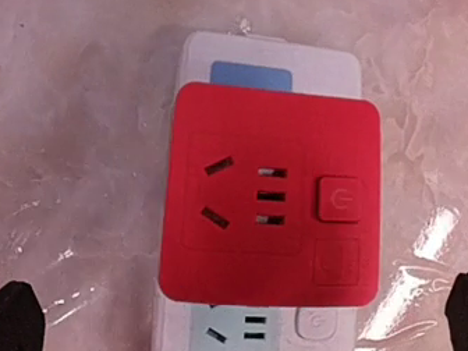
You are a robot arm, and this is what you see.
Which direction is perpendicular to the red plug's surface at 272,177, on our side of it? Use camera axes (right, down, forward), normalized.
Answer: x=0.13, y=-0.12, z=-0.98
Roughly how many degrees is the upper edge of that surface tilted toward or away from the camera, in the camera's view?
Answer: 7 degrees away
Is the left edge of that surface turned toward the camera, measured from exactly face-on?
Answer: yes
